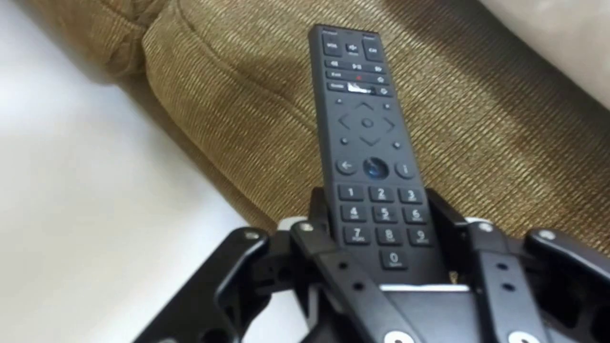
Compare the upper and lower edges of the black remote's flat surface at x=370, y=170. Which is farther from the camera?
The upper edge.
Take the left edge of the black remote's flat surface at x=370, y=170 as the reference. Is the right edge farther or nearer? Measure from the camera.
Farther.
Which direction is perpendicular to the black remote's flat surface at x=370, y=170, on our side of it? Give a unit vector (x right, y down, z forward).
[0.17, -0.57, -0.80]
